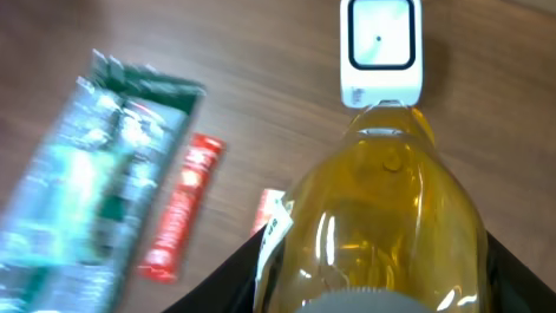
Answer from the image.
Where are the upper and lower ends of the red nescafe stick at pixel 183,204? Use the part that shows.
209,136 and 153,281
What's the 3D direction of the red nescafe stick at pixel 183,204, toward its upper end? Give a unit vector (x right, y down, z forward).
(0.27, -0.94, 0.19)
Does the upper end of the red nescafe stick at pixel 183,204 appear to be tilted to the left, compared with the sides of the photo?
no
